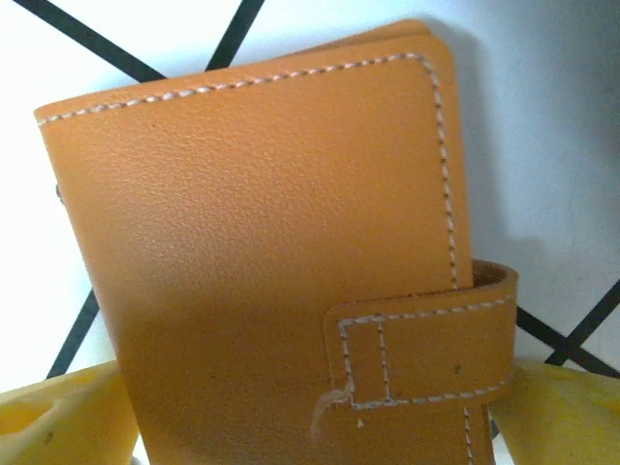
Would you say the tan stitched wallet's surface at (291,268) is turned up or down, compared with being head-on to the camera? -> Down
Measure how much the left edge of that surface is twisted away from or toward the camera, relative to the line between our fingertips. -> 3 degrees away from the camera
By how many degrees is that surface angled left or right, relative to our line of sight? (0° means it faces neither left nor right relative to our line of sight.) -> 7 degrees left
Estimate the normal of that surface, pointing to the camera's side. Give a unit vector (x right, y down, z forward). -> [-0.06, 0.20, -0.98]
